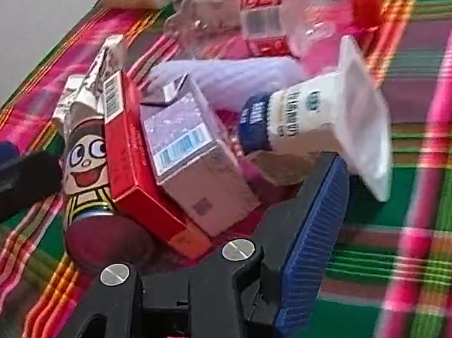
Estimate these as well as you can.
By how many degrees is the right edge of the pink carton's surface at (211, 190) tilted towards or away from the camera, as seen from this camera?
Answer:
Away by 14°.
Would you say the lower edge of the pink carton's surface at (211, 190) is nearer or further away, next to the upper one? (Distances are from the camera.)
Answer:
Further away.
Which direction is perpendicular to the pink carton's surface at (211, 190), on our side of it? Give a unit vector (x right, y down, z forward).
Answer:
[0.20, 0.61, -0.76]
